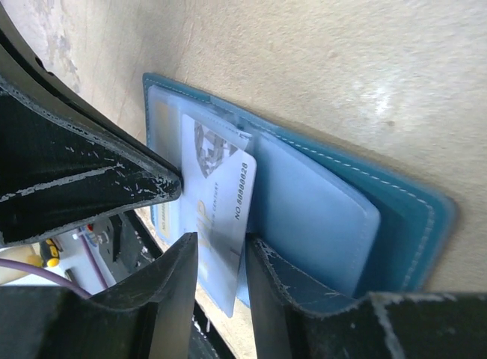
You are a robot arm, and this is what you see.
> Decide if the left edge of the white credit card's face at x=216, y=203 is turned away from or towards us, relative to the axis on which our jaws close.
Away.
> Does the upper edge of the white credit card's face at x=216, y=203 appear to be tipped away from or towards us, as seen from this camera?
Towards.
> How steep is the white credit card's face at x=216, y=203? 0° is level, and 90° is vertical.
3°.
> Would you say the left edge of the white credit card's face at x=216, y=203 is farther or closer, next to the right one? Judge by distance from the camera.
Farther.
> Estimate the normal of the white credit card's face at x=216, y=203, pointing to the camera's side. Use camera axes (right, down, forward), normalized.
x=-0.76, y=0.26, z=-0.60
